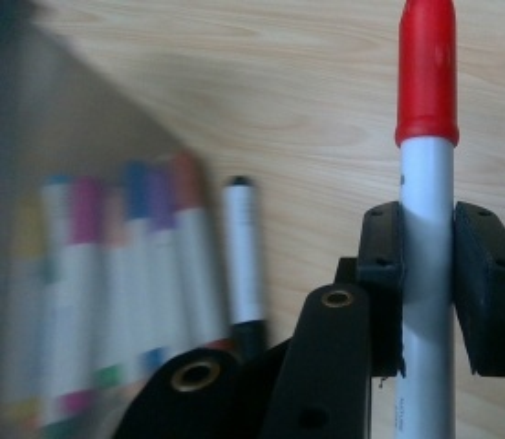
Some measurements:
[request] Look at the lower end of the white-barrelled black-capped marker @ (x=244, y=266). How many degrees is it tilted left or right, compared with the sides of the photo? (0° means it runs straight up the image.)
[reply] 4 degrees right
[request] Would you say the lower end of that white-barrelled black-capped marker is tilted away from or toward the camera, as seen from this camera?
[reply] toward the camera
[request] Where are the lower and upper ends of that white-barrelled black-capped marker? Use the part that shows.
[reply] (x=251, y=360) and (x=237, y=176)
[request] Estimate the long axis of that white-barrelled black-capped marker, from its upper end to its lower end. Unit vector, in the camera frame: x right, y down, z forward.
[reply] (0.07, 0.90, -0.43)
